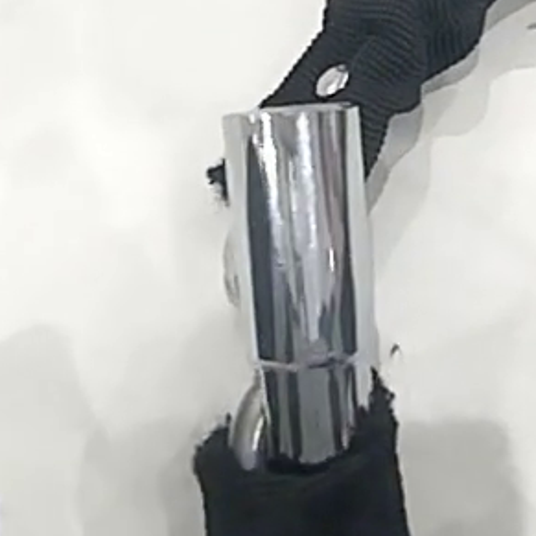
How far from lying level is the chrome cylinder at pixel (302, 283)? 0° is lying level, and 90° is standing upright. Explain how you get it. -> Ends: lower (316, 464); upper (289, 105)
Axis, upper to lower (right, down, forward): x=0.08, y=1.00, z=0.04
Up: x=-0.21, y=-0.27, z=-0.94
Result: 19 degrees.
